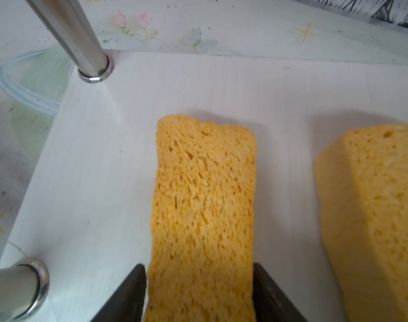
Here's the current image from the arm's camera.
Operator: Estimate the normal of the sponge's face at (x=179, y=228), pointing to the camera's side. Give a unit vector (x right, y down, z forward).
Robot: x=-0.01, y=-0.37, z=-0.93
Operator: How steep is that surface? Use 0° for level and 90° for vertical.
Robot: 1 degree
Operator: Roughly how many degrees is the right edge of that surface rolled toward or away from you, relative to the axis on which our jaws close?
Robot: toward by 3 degrees
